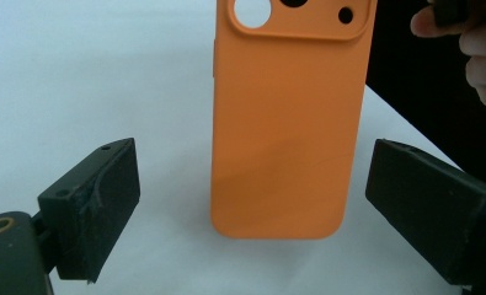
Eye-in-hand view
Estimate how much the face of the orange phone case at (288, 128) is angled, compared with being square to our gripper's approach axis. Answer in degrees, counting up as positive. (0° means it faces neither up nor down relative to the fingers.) 4
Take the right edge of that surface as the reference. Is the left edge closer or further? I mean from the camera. Closer
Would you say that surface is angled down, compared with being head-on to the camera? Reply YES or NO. YES
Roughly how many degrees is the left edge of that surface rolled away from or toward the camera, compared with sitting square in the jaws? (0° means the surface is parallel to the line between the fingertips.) Toward the camera by 2 degrees
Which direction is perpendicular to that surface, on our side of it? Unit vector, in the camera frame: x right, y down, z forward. (0.09, 0.26, -0.96)
